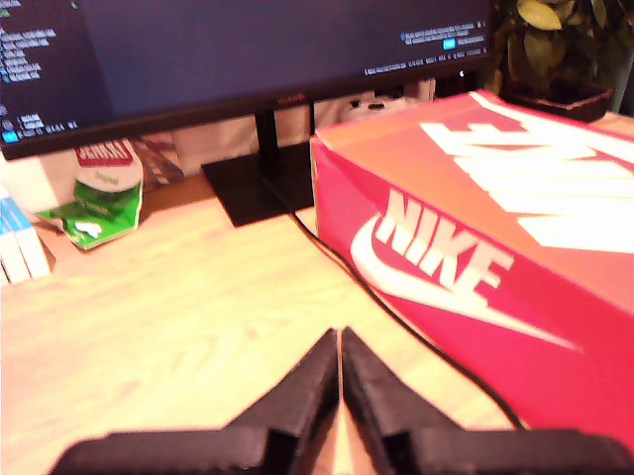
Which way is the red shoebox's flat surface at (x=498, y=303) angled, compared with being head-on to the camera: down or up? down
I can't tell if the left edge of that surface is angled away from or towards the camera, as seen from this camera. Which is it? away
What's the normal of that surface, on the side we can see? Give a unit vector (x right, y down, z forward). [-0.87, 0.27, -0.40]
